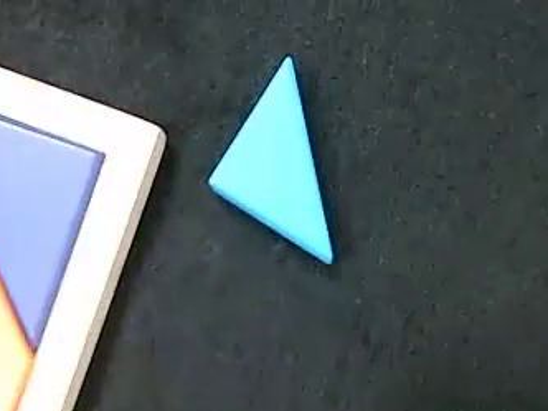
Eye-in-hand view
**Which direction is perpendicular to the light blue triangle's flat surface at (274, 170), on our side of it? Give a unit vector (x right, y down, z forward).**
(-0.02, -0.19, -0.98)

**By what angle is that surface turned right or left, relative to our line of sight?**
1° left

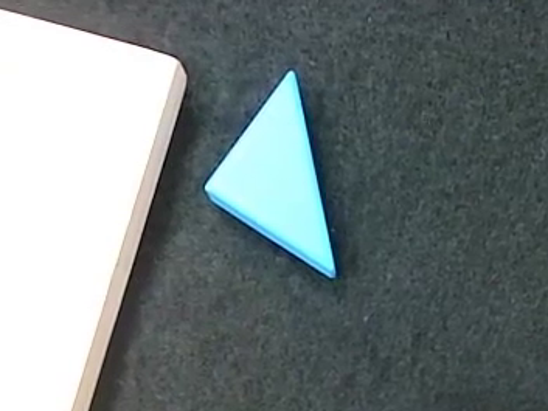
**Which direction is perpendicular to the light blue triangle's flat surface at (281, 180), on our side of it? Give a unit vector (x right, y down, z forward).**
(-0.10, -0.31, -0.94)

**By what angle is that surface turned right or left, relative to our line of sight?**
6° left

